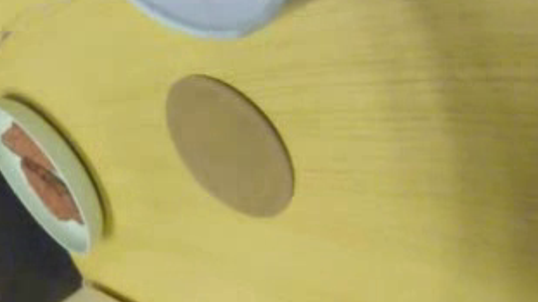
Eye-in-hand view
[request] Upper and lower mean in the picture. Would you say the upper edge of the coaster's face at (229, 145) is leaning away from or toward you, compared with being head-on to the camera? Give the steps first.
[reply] Normal (right, down, forward): x=-0.64, y=0.49, z=-0.59
Result: Toward
